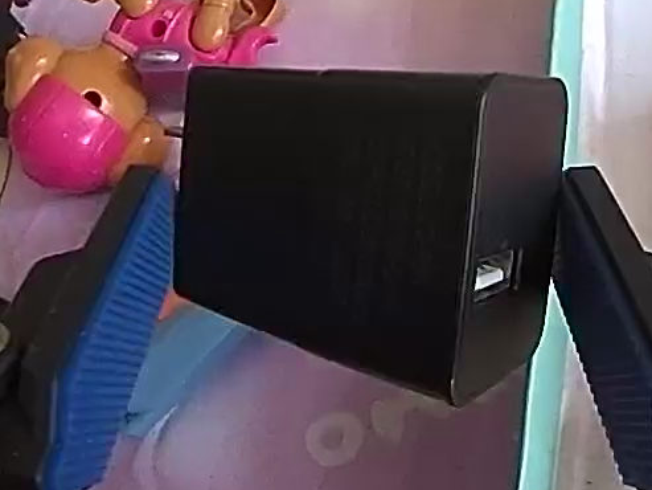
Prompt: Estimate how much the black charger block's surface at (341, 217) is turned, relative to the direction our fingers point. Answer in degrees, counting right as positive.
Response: -38

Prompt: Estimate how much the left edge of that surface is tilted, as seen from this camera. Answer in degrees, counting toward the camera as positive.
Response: -35

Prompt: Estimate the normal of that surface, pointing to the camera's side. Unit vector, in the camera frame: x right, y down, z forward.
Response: x=-0.59, y=0.10, z=-0.80

